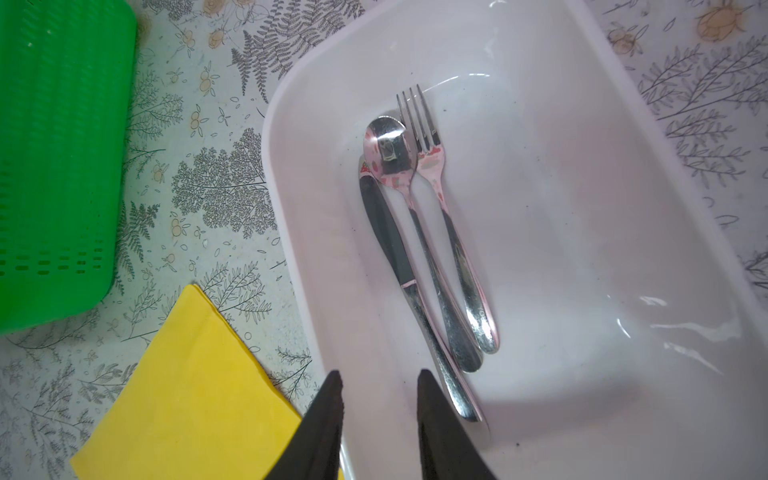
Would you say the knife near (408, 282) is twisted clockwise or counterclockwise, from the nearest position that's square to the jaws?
Counterclockwise.
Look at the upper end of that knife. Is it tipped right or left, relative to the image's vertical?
Left.
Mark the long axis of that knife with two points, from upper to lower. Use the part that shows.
(357, 163) and (470, 426)
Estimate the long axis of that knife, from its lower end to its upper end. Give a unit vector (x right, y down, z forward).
[-0.41, -0.90, 0.18]
